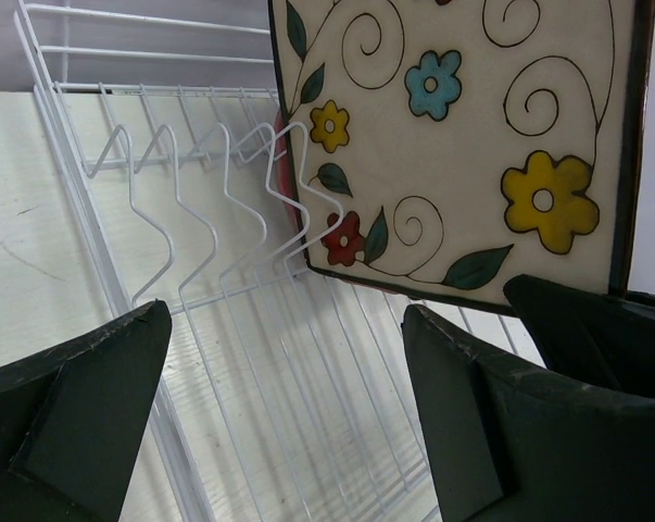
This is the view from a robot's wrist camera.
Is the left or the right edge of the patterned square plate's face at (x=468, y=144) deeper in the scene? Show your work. Normal (right, down, forward): [-0.67, 0.28, -0.69]
Result: left
